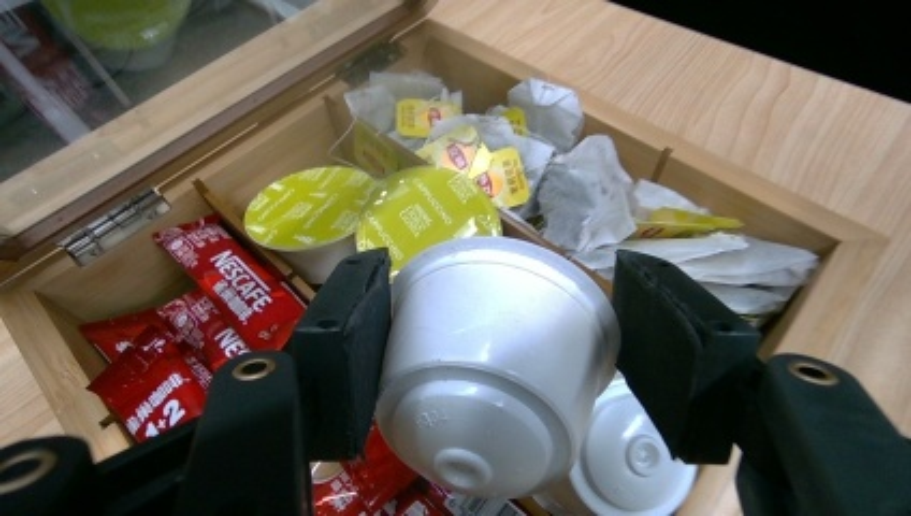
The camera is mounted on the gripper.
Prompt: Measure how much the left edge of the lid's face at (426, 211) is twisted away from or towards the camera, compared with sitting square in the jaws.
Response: towards by 3°

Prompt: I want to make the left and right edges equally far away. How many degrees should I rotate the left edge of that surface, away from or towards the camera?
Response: 0°

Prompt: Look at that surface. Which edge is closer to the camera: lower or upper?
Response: lower

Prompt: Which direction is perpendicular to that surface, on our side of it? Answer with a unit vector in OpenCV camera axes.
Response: x=0.06, y=-0.26, z=-0.96

